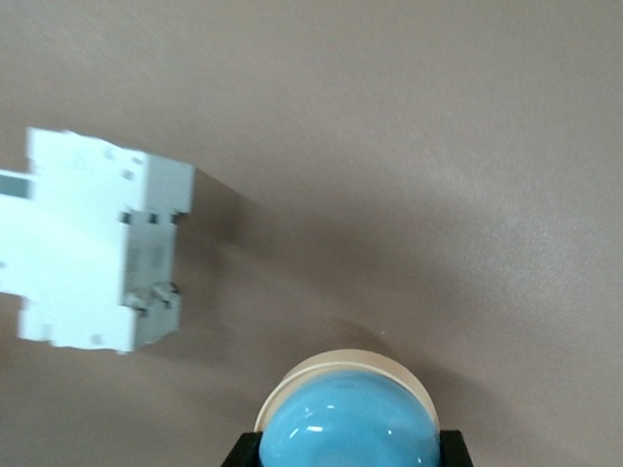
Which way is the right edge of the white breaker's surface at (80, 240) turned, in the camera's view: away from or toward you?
Toward
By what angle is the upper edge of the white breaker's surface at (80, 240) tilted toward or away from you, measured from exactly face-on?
Toward by 4°
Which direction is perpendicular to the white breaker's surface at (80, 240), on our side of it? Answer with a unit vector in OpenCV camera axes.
(-0.19, 0.03, -0.98)
